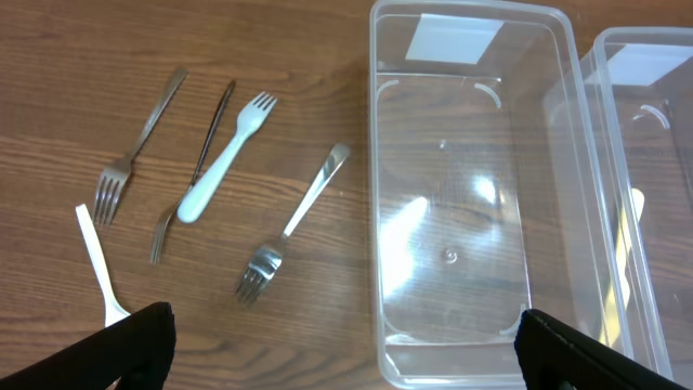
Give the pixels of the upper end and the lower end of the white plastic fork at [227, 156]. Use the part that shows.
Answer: [269, 93] and [183, 221]
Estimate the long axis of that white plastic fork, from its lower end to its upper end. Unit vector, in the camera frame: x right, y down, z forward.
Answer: [0.47, -0.85, 0.25]
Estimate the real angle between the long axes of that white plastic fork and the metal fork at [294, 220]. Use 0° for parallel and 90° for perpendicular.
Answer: 4 deg
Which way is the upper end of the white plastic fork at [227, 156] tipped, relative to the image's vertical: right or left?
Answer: Right
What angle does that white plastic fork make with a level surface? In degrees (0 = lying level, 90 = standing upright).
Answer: 1 deg
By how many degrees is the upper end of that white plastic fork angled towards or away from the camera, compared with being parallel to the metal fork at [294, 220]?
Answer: 0 deg
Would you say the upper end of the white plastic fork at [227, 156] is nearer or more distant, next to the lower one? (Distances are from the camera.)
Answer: More distant
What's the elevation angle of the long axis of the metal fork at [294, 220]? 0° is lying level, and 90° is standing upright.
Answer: 1 deg
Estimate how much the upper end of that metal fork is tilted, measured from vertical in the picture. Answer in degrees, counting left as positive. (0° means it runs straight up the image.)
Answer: -34
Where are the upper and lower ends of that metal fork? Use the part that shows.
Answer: [345, 144] and [240, 301]
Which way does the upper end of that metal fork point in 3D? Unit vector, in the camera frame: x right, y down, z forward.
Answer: [0.52, -0.81, 0.27]
